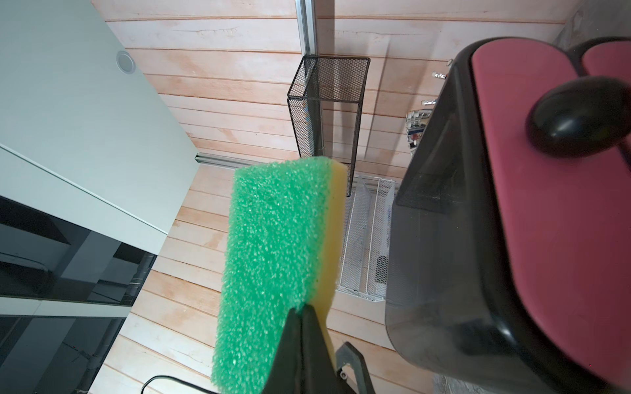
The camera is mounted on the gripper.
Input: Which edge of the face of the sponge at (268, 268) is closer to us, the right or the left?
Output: right
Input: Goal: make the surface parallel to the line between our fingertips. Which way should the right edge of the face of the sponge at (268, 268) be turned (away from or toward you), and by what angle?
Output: turn it away from me by 26°
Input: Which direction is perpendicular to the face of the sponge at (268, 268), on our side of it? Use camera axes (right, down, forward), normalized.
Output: [-0.39, -0.24, -0.89]
